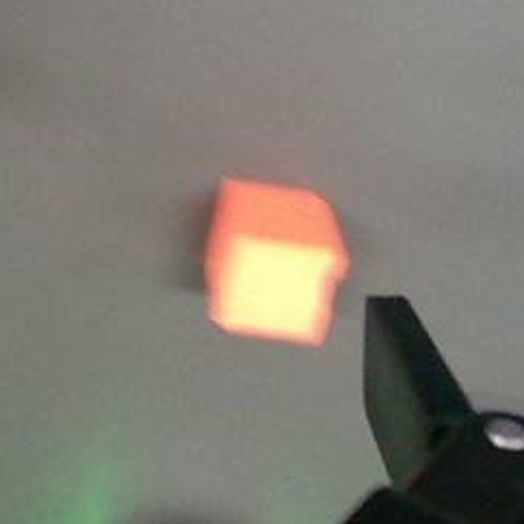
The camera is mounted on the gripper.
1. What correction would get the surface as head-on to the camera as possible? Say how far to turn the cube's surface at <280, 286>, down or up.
Turn it up by 34 deg
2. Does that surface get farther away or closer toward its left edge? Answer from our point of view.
Closer
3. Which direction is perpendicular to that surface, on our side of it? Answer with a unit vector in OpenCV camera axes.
x=0.16, y=0.53, z=-0.83
